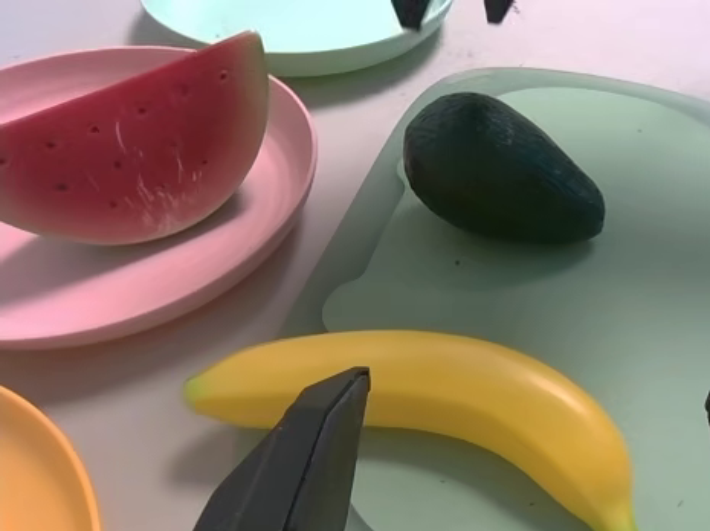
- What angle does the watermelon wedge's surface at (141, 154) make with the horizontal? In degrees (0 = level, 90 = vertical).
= 79°
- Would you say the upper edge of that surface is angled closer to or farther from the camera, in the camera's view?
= closer
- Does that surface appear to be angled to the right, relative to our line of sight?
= yes
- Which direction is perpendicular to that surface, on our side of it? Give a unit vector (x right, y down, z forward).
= x=0.43, y=0.41, z=-0.80
